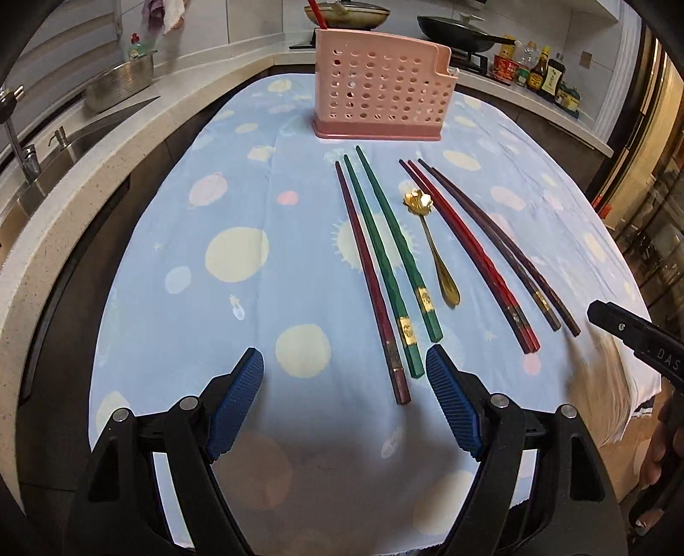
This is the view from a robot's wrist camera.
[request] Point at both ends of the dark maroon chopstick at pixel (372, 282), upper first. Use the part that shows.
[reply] (336, 161) and (404, 404)
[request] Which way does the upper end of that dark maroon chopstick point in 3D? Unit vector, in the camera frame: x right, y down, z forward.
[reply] (-0.17, -0.82, 0.55)
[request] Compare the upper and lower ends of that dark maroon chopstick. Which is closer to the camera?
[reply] Lower
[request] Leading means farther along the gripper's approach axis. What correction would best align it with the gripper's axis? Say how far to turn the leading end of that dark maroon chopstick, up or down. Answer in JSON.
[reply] {"turn": "down", "degrees": 40}
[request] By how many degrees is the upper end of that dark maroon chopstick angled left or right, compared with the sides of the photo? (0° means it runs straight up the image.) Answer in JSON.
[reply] {"direction": "left", "degrees": 16}
